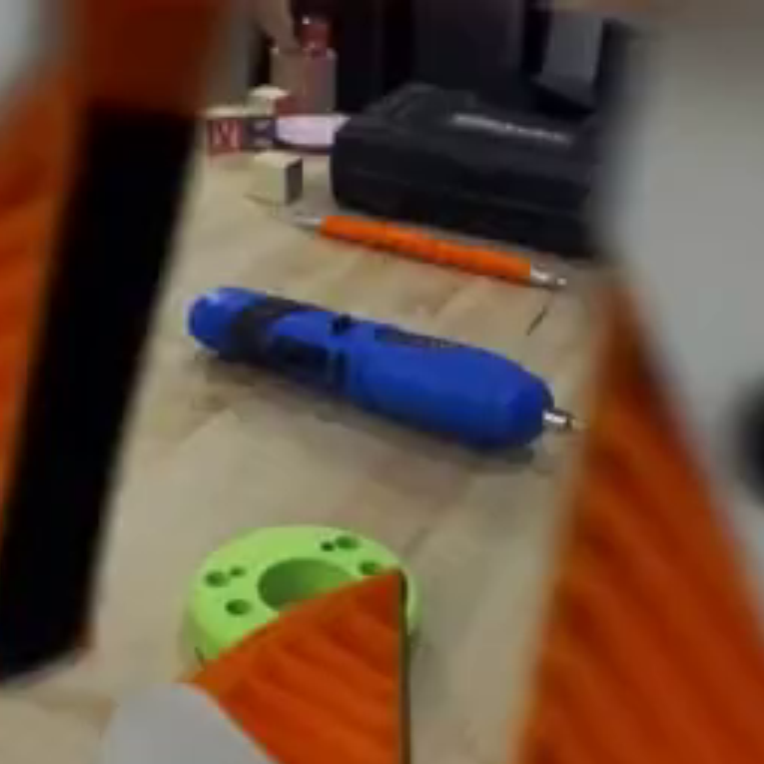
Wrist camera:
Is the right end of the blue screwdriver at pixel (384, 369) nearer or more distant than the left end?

Nearer

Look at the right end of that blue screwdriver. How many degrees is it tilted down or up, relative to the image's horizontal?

Down by 19 degrees

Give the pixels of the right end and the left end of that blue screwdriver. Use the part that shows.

(571, 433) and (192, 304)

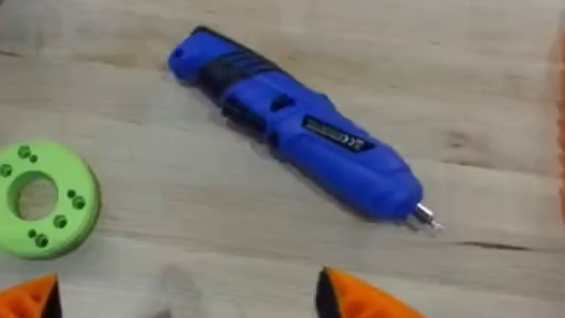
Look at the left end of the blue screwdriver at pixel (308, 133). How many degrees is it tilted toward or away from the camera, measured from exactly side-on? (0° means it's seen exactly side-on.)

Away from the camera by 9 degrees

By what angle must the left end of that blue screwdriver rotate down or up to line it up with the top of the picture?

Turn it down by 36 degrees

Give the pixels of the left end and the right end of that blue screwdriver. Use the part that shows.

(180, 39) and (440, 230)

